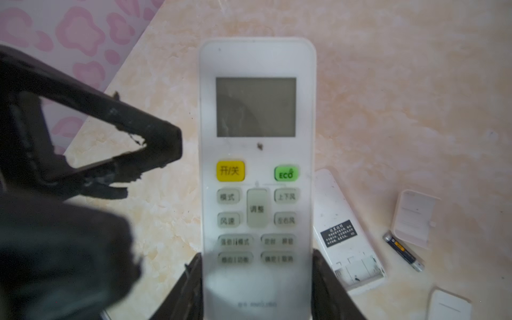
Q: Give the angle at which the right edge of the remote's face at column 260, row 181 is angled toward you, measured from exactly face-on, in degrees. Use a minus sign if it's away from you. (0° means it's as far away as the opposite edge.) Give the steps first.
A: Normal (right, down, forward): x=0.01, y=0.05, z=-1.00
Result: -2
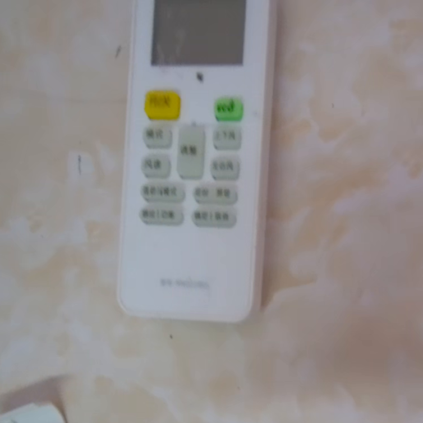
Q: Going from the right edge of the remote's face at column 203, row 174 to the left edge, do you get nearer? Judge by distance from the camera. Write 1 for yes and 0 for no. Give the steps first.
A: Normal (right, down, forward): x=-0.39, y=-0.28, z=-0.88
Result: 0
